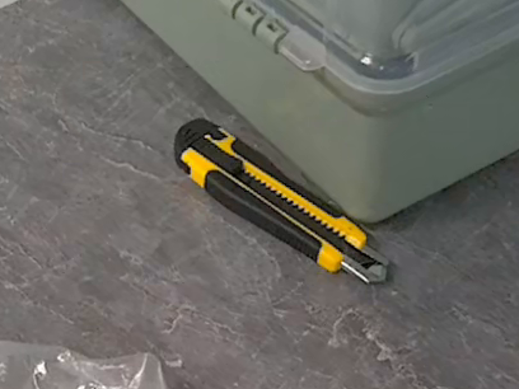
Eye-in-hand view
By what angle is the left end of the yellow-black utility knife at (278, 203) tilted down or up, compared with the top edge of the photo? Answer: 34° up
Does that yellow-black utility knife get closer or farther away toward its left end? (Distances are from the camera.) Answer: farther away
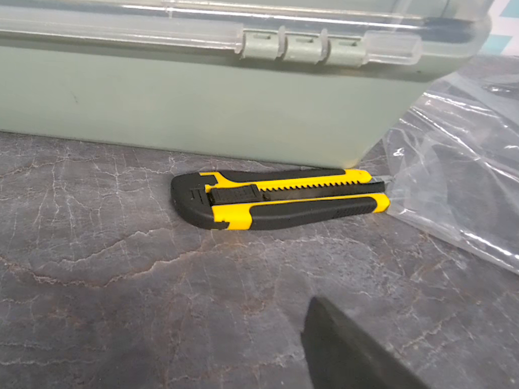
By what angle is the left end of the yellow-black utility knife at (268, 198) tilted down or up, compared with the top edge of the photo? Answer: 3° down
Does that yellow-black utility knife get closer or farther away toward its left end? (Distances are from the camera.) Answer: closer
